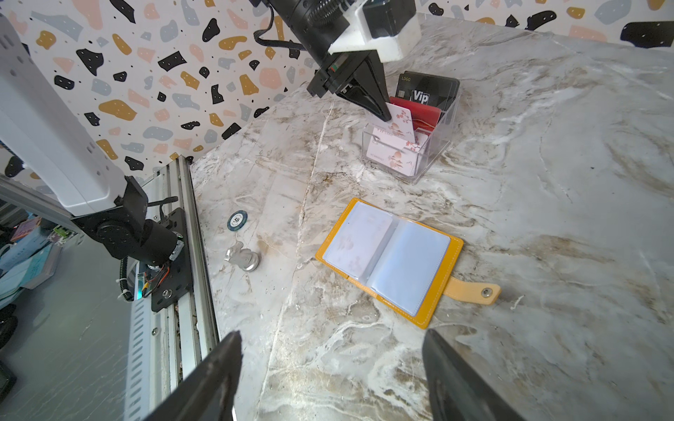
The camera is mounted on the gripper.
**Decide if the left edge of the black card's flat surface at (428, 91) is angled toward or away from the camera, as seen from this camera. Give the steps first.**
Normal (right, down, forward): x=-0.74, y=0.29, z=-0.61
Result: Away.

